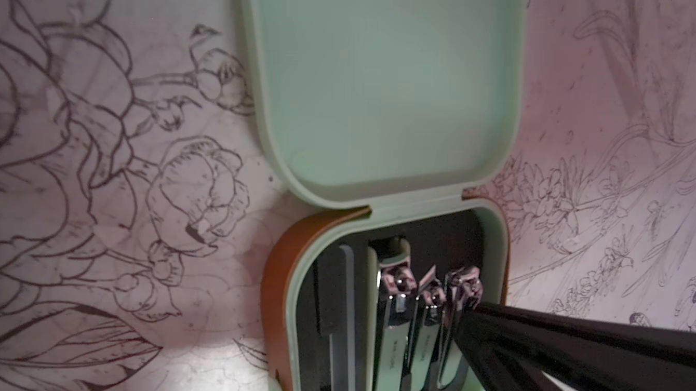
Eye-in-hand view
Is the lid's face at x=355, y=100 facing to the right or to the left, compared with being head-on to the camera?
To the right
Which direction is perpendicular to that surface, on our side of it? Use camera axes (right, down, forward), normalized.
x=0.54, y=0.02, z=-0.84
